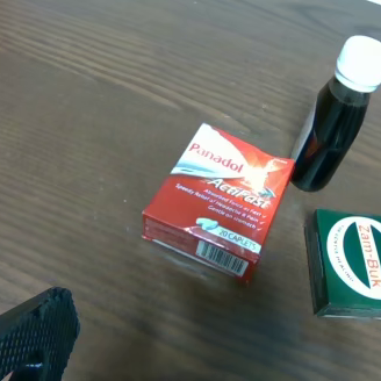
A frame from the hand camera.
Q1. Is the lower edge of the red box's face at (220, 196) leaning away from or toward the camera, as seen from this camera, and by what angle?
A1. Toward the camera by 35 deg.

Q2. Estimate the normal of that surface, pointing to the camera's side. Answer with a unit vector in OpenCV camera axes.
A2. x=0.09, y=-0.58, z=-0.81

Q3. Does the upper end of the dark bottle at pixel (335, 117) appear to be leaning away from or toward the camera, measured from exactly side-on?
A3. Toward the camera.

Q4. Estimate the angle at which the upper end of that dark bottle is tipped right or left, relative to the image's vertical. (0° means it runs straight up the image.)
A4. Right by 25 deg.

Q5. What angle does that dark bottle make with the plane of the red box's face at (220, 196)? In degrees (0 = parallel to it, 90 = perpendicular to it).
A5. 80 deg.

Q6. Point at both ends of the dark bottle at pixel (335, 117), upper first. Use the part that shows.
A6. (372, 38) and (301, 189)

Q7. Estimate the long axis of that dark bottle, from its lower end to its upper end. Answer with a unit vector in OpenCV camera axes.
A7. x=0.15, y=-0.70, z=-0.70

